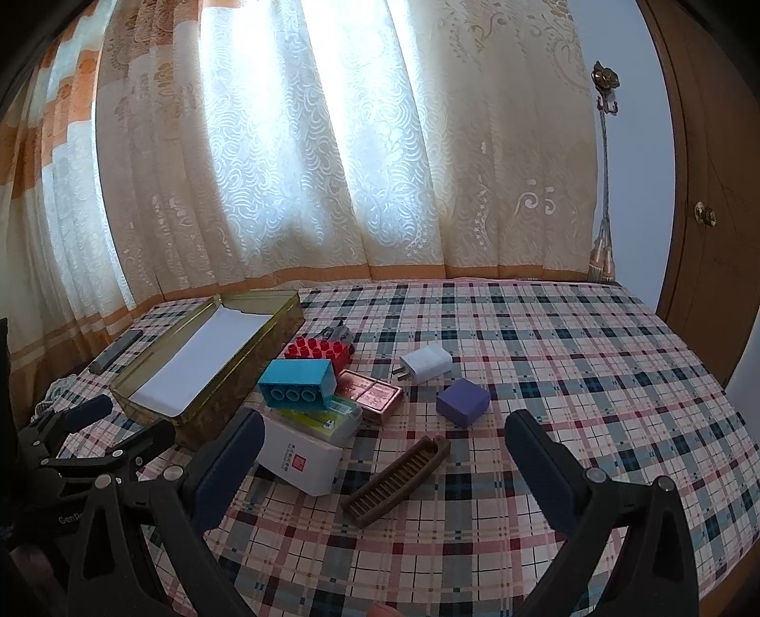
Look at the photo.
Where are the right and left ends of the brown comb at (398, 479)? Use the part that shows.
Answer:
(445, 436) and (350, 519)
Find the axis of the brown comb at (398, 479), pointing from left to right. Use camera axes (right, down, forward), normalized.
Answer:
(0.72, -0.37, 0.58)
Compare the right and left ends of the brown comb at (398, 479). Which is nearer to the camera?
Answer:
left
